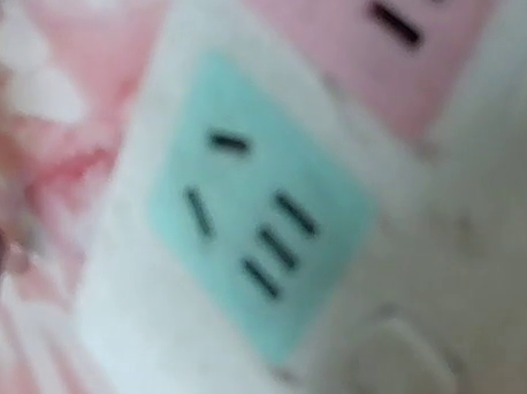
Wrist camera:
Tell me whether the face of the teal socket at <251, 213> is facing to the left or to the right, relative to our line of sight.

Left

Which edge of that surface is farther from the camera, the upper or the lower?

Lower

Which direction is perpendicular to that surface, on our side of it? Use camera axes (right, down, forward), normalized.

[-0.71, 0.21, -0.67]

